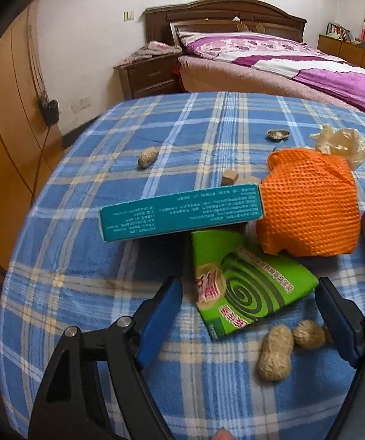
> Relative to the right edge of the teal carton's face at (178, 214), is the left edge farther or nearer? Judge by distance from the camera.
farther
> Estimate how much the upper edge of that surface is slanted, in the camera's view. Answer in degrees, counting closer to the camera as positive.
-3
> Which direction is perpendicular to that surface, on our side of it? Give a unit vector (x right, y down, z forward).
(-0.13, -0.02, -0.99)
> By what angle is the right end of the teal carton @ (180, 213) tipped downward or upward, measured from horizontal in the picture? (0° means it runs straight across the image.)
10 degrees upward
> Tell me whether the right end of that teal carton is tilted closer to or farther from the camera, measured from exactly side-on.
closer to the camera
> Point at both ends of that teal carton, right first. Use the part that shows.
(262, 200) and (99, 228)
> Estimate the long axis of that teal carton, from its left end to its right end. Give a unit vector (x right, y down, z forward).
(0.98, -0.16, -0.12)
